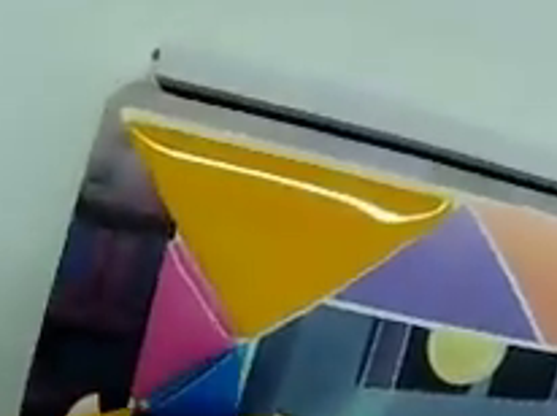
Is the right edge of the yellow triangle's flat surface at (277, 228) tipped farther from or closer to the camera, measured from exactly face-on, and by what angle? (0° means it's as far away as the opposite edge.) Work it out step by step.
Normal (right, down, forward): x=0.05, y=-0.09, z=-0.99
Result: 3° farther

